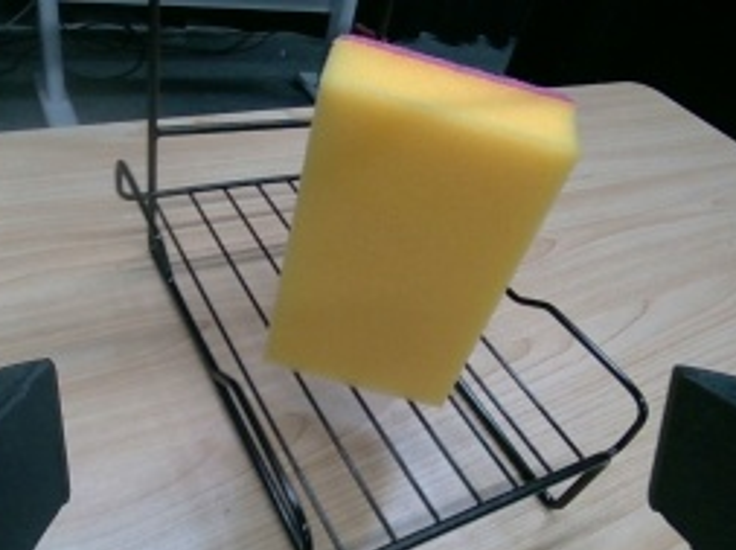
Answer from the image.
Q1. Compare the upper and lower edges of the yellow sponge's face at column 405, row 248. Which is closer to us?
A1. Upper

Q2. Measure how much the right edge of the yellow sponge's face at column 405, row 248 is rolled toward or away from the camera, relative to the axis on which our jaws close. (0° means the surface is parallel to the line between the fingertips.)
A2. Toward by 8°

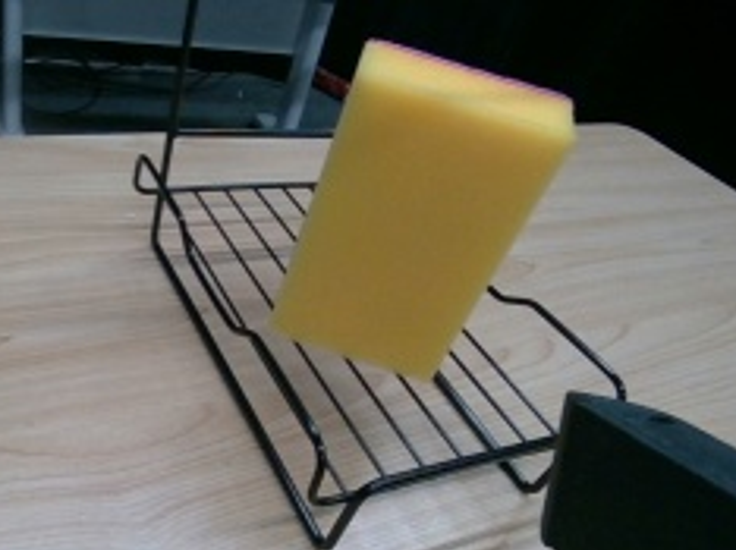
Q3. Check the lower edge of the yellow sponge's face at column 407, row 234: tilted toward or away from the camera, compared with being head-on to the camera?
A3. Away

